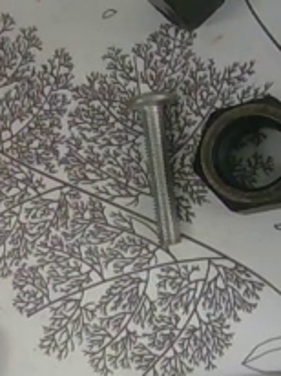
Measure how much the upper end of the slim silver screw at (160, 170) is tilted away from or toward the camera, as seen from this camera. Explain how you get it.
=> Ends: upper (149, 93); lower (171, 246)
Axis, lower to upper (right, down, forward): x=-0.13, y=-0.99, z=0.05
Result: 4 degrees away from the camera
